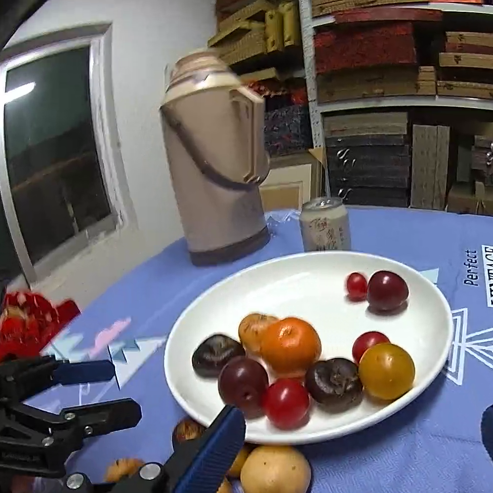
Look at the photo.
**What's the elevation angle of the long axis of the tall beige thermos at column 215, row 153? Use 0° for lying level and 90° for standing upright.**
84°

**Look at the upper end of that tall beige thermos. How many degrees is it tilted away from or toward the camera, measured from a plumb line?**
away by 2°

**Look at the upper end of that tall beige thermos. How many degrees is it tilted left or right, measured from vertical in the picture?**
left by 4°

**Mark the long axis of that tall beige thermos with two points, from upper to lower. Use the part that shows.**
column 213, row 48 and column 229, row 261

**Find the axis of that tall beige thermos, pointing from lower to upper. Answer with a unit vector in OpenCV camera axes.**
[-0.16, -0.95, -0.28]

